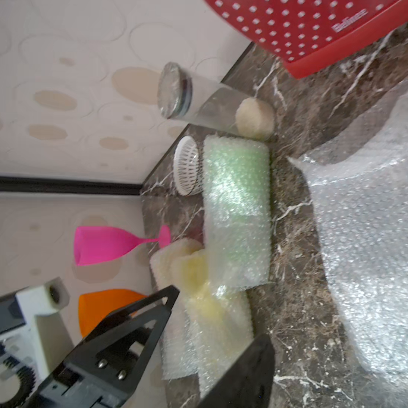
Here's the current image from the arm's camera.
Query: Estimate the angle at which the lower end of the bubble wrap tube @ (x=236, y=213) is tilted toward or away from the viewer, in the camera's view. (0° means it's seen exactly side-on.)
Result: away by 6 degrees
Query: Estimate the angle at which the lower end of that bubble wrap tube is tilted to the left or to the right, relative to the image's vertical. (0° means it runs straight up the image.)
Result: right by 1 degree
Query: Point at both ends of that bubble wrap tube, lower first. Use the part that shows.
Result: (x=238, y=290) and (x=235, y=137)
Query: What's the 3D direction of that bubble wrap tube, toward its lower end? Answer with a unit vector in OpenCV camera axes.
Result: [0.03, 1.00, 0.06]
